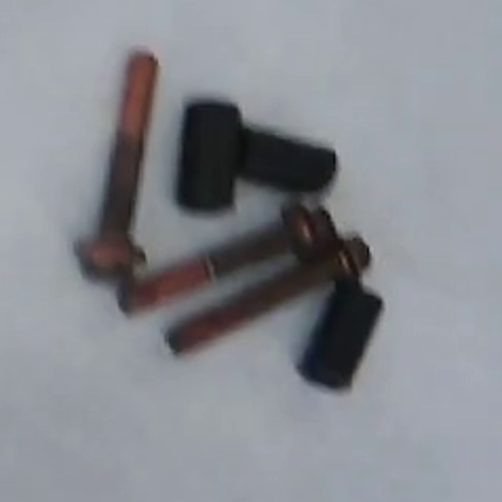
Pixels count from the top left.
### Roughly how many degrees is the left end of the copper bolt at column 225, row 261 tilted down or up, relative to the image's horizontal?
22° down

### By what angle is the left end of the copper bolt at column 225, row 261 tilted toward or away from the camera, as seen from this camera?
23° toward

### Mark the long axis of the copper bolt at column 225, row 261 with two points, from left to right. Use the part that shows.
column 119, row 303 and column 331, row 219

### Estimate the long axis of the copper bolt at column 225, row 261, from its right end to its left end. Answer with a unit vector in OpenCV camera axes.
[-0.85, 0.33, -0.41]

